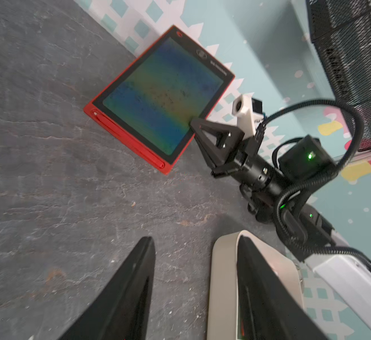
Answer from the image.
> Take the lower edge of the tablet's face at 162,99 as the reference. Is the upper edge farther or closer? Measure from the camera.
farther
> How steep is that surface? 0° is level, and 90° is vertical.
36 degrees
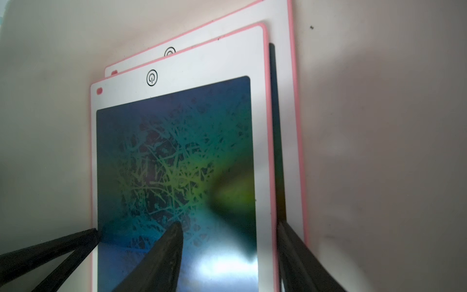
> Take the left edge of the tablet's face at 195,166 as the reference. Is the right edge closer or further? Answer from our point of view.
closer
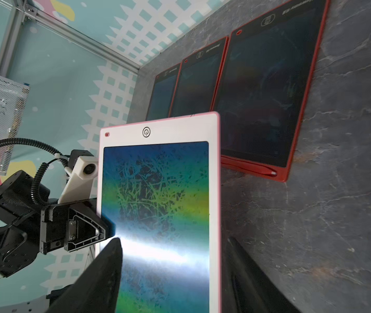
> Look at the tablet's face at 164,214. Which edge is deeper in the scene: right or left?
left
